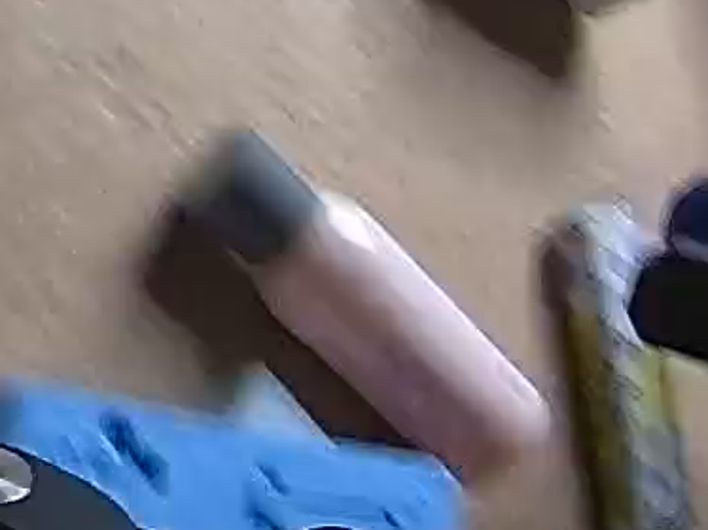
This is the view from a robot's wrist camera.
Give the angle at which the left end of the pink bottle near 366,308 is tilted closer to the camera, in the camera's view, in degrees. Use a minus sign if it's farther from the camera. 25
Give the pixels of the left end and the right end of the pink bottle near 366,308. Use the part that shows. 205,155 and 521,463
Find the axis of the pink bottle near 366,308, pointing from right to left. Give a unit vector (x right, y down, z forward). x=-0.68, y=-0.63, z=-0.38
